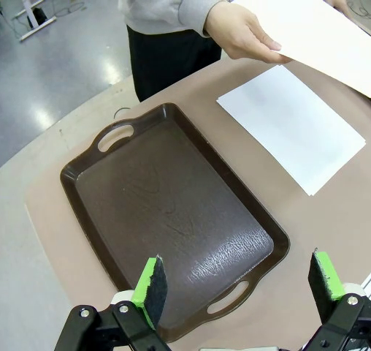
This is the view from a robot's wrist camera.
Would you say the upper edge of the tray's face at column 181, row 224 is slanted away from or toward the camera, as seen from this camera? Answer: Away
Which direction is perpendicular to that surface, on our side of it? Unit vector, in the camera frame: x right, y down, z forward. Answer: [-0.09, -0.40, -0.91]
